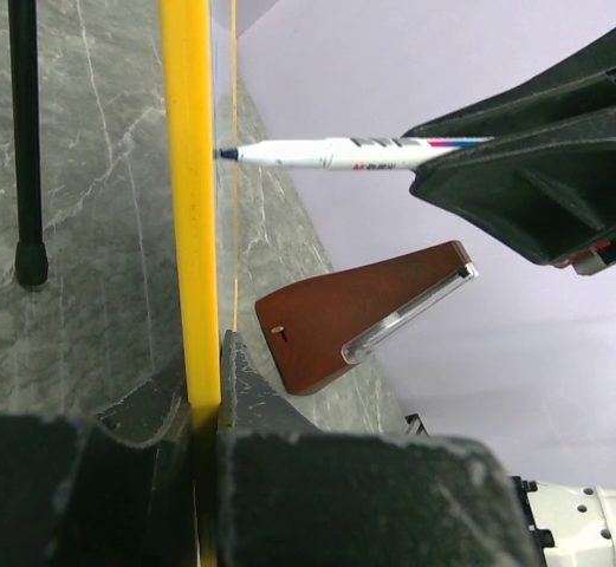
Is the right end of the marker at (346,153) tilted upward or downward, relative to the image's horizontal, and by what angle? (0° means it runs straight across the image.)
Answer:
2 degrees upward
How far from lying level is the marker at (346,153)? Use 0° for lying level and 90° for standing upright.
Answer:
42 degrees
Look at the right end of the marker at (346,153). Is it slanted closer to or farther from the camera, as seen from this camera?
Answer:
farther from the camera
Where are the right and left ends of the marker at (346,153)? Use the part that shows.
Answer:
(490,149) and (219,158)
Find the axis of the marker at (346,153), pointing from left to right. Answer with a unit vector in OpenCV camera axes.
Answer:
x=0.93, y=-0.10, z=0.37
